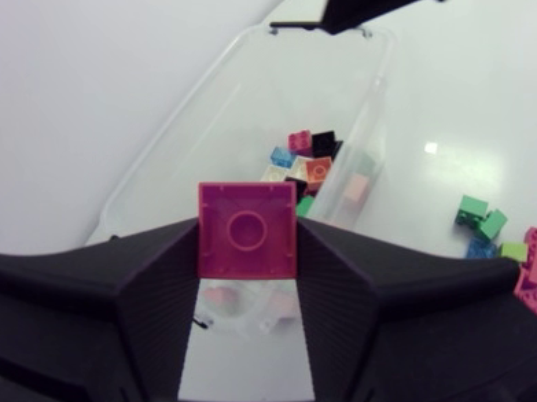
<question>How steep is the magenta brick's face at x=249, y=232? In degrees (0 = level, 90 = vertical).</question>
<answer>31°</answer>
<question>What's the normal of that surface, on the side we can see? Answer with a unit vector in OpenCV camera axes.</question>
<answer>x=0.01, y=-0.11, z=-0.99</answer>
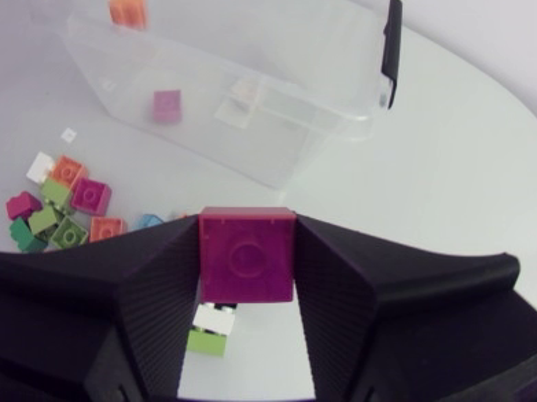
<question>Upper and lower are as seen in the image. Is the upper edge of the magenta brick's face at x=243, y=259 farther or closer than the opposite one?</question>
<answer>Closer</answer>
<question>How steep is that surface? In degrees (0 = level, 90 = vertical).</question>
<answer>33°</answer>
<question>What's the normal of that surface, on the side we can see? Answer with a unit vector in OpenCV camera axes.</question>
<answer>x=0.11, y=0.23, z=-0.97</answer>
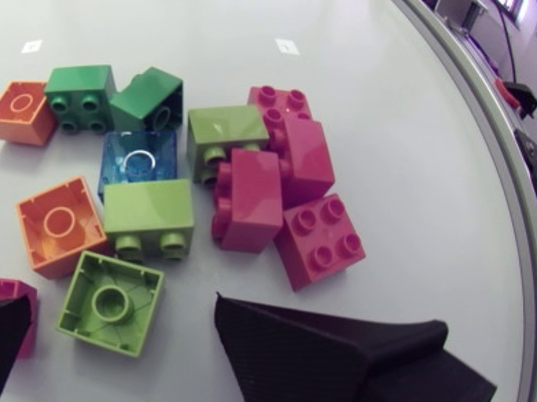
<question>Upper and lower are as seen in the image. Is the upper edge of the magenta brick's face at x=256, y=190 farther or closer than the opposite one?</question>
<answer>Farther</answer>
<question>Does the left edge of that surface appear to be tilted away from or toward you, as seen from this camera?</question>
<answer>Toward</answer>
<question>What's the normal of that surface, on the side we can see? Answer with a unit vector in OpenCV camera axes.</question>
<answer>x=0.27, y=-0.44, z=-0.85</answer>
